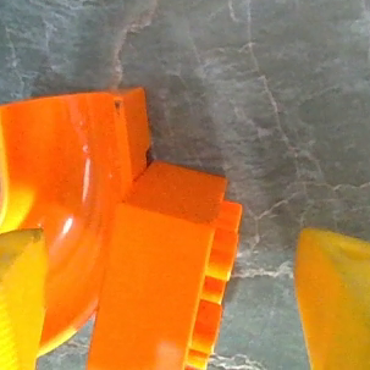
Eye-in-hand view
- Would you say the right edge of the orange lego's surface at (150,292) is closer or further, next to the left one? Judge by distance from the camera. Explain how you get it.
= Normal (right, down, forward): (-0.17, 0.24, -0.95)
Result: Closer.
